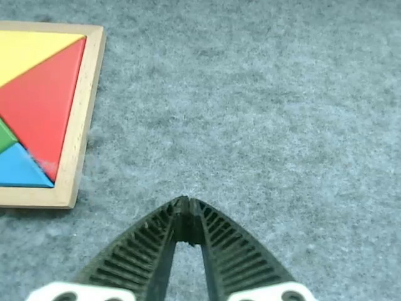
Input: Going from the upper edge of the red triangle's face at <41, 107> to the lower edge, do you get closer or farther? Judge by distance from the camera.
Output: Closer.
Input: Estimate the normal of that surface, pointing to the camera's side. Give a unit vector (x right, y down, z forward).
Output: (0.07, -0.37, -0.93)
